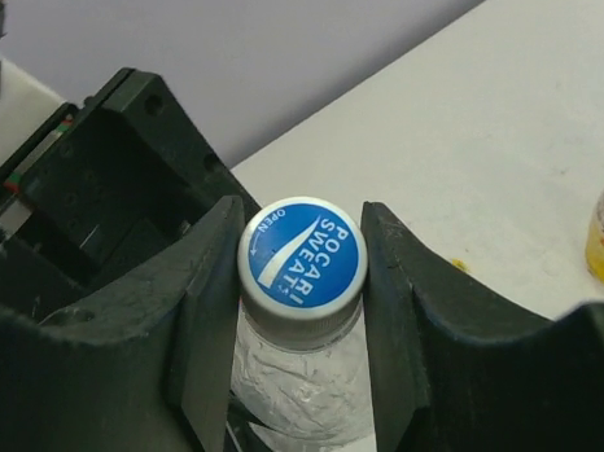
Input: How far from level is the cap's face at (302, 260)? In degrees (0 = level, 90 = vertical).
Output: 17 deg
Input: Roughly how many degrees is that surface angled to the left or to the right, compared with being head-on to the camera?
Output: 0 deg
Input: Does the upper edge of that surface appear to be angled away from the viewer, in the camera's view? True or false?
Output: True
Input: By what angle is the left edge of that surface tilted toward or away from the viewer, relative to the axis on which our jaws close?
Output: 1 deg toward
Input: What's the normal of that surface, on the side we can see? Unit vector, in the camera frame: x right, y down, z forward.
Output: x=0.00, y=-0.40, z=-0.91
